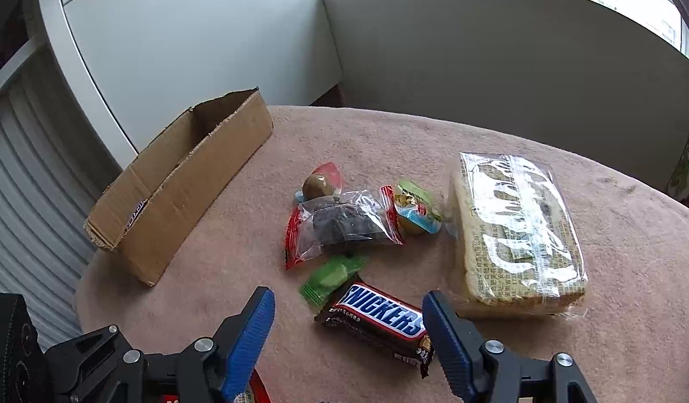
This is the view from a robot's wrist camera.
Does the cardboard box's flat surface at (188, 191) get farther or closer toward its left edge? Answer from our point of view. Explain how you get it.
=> Normal (right, down, forward): x=0.93, y=0.22, z=-0.31
Result: closer
